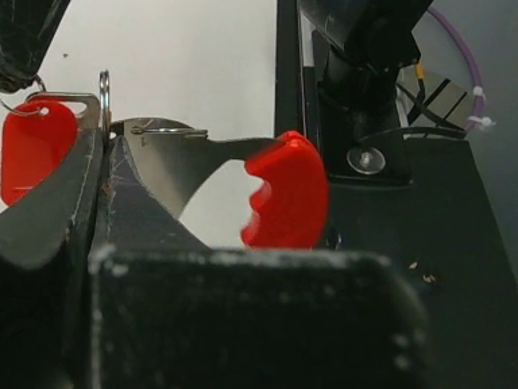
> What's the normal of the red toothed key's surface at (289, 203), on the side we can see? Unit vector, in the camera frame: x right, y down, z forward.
(0.10, 0.49, -0.87)
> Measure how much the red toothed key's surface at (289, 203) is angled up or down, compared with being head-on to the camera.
down by 30 degrees
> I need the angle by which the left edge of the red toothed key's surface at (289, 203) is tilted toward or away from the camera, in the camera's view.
toward the camera by 10 degrees
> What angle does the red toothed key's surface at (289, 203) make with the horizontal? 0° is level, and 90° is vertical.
65 degrees
